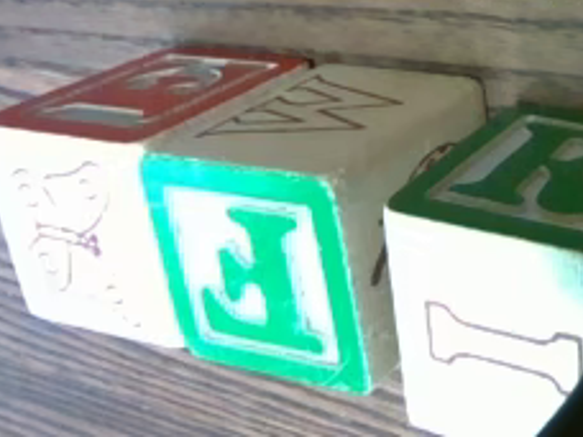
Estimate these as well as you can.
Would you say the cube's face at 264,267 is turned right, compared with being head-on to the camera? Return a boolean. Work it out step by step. Normal (right, down, forward): [-0.65, 0.46, -0.60]
Result: false
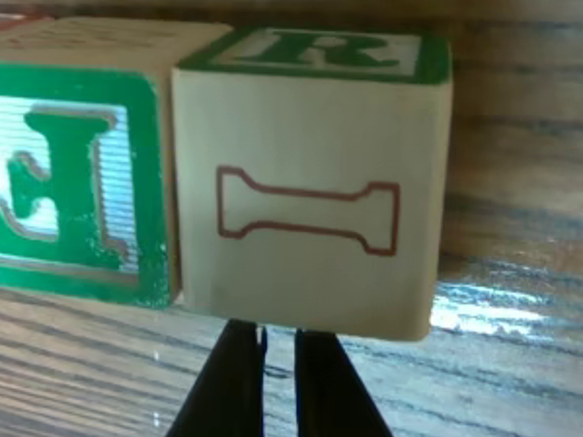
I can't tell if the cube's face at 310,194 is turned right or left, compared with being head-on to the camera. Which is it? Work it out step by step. Normal (right, down, forward): [-0.16, 0.44, -0.88]
Result: left
